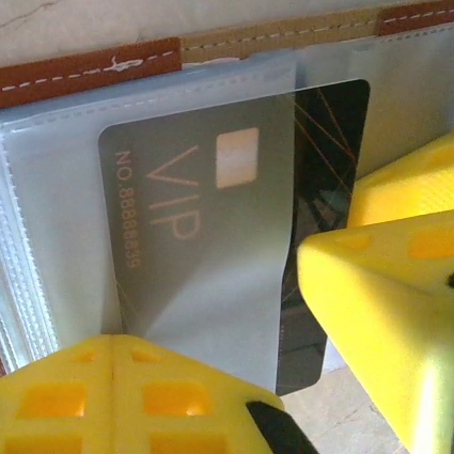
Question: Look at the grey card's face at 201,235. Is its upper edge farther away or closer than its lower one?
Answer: Closer

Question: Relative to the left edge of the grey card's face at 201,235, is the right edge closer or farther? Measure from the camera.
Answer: Farther

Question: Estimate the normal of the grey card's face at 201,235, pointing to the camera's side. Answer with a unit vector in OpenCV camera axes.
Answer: (0.52, 0.42, -0.74)

